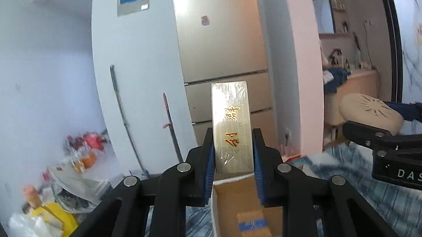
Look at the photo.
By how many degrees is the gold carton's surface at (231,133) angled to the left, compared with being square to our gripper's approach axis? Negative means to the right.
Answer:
5
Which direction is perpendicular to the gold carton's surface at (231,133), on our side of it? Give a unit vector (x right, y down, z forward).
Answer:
[-0.18, -0.11, -0.98]
